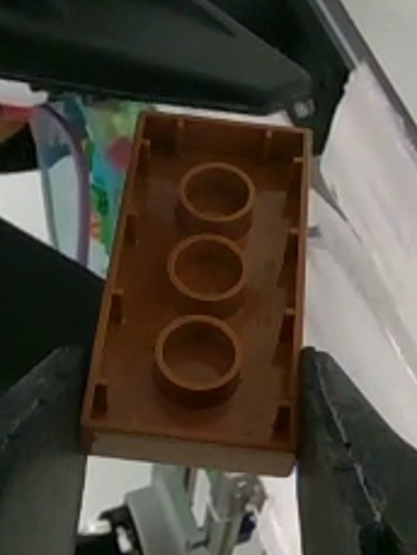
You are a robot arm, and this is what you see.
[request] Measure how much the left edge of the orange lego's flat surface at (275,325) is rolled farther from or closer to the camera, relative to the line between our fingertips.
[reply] Closer by 6 degrees
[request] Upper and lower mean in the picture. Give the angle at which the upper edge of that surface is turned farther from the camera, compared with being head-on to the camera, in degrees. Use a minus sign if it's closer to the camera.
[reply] 32
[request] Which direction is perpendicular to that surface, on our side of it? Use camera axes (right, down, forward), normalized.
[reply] (0.08, -0.57, -0.82)
